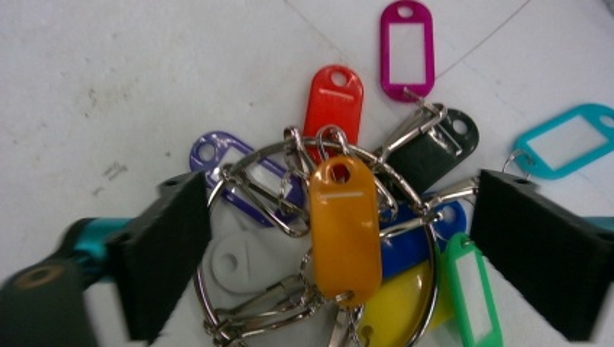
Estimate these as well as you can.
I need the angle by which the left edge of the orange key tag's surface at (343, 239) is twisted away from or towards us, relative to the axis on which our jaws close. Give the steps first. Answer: Normal (right, down, forward): x=-0.12, y=-0.12, z=-0.99
Line between the fingertips: x=1.00, y=0.01, z=0.01
Result: Away by 7°
